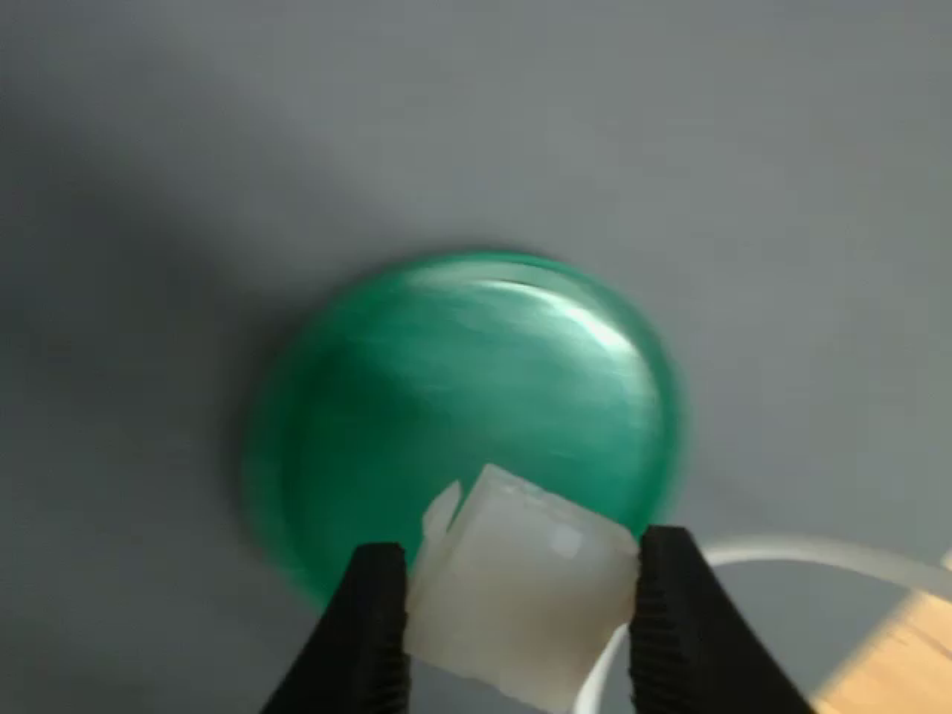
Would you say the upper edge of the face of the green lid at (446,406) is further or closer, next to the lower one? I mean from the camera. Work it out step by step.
Normal (right, down, forward): (0.15, 0.29, -0.94)
Result: Closer.
